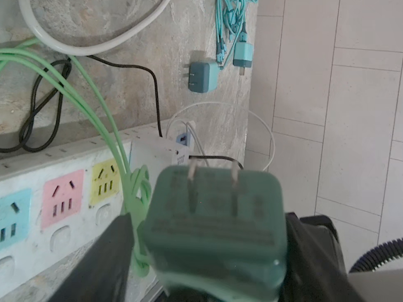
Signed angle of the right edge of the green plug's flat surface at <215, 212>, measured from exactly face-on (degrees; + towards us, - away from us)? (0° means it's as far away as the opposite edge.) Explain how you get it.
Normal (right, down, forward): [-0.05, -0.55, -0.83]
Result: 1
